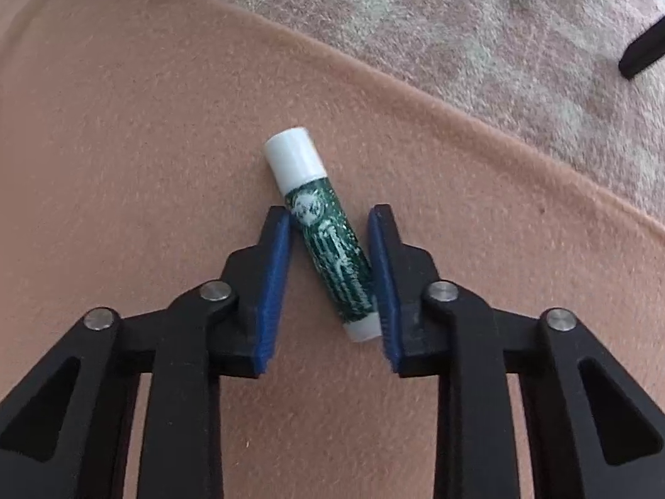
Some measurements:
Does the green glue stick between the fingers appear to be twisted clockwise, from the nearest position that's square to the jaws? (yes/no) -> No
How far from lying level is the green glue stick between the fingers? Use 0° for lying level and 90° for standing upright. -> 0 deg
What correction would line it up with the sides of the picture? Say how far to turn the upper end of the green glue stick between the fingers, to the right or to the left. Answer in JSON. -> {"turn": "right", "degrees": 24}
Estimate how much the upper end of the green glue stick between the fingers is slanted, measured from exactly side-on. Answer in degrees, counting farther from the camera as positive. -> 3
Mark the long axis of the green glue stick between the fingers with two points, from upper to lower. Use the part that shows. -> (283, 131) and (374, 338)
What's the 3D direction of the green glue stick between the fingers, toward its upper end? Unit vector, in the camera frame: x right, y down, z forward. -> [-0.40, -0.92, 0.00]
